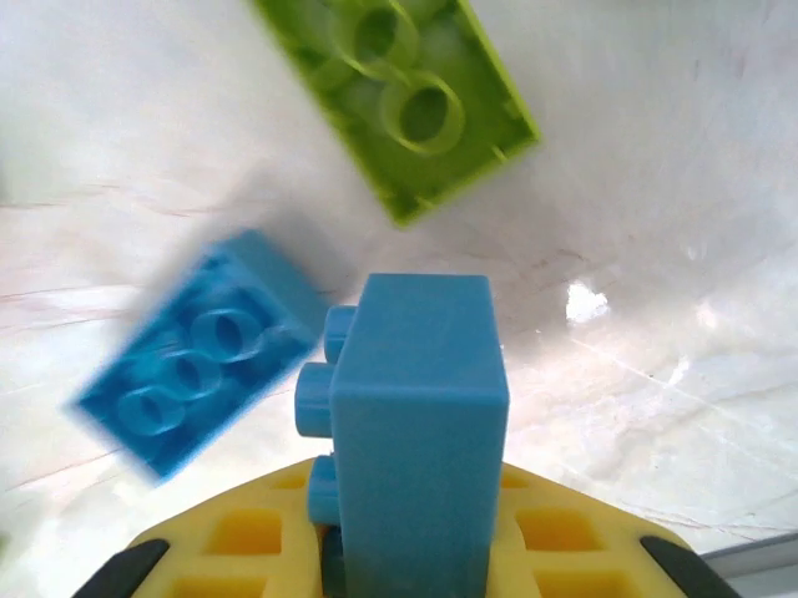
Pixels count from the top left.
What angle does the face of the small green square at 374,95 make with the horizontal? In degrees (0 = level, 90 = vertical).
3 degrees
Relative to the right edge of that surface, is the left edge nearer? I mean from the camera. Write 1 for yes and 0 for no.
0
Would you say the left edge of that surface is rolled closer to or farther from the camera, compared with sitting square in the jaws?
farther from the camera
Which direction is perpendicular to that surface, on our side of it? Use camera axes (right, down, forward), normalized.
(-0.17, 0.37, -0.91)
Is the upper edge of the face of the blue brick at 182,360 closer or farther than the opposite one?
closer
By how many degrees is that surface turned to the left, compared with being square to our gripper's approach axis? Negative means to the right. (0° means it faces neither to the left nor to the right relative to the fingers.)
7
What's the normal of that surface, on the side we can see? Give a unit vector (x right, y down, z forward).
(-0.11, 0.34, -0.93)
